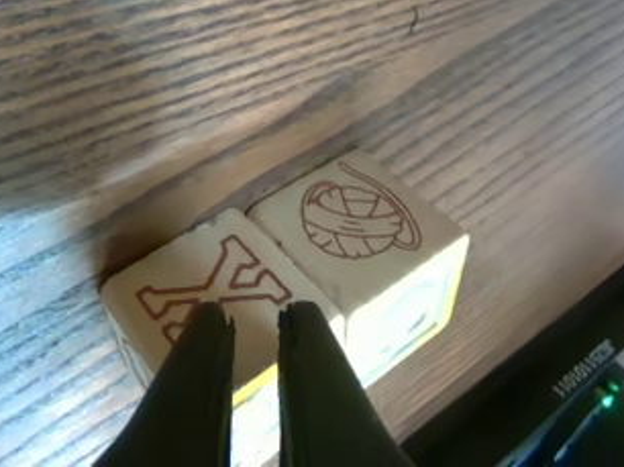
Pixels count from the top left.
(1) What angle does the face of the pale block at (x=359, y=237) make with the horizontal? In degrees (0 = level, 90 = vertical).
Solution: 87 deg.
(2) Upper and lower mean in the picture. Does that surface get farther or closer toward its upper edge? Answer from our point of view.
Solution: Farther.
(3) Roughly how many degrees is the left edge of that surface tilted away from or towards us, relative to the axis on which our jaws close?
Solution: Away by 1 deg.
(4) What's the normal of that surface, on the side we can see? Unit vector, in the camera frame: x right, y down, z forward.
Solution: (0.06, -0.62, -0.78)
